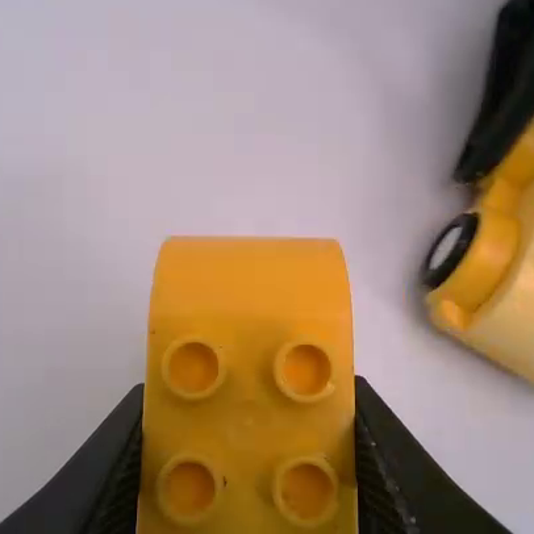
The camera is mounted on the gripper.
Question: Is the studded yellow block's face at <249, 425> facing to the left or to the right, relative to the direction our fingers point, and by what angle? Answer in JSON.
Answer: {"direction": "right", "degrees": 2}

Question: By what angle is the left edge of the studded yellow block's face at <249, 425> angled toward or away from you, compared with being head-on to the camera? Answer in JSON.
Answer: {"direction": "toward", "degrees": 2}

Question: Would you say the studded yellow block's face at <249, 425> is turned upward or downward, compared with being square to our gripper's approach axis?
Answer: Up.

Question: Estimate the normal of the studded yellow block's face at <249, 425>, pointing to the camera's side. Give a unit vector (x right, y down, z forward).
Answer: x=0.07, y=-0.20, z=-0.98

